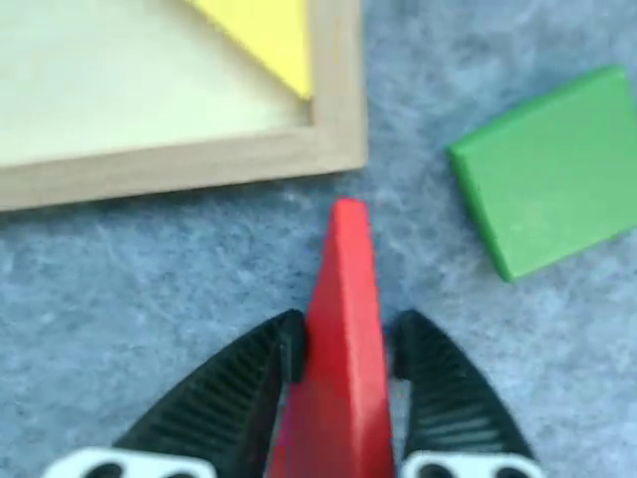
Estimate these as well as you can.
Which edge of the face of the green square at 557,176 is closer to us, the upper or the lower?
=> Upper.
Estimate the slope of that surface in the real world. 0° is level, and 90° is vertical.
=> 2°.
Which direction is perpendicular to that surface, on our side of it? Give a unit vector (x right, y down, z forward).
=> x=-0.06, y=0.33, z=-0.94
